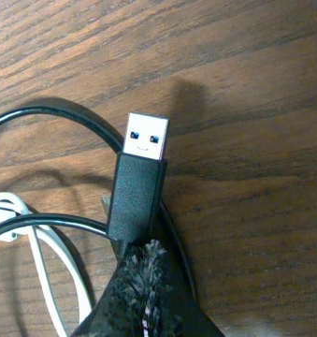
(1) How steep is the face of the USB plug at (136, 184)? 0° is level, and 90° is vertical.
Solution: 15 degrees
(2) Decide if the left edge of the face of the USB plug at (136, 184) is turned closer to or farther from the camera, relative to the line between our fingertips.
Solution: Farther
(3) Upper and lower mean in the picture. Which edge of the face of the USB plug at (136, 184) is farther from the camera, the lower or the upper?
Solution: Lower
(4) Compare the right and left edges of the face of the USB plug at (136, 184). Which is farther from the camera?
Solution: Left
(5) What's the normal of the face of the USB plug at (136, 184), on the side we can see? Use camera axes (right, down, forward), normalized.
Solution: (-0.16, 0.09, -0.98)
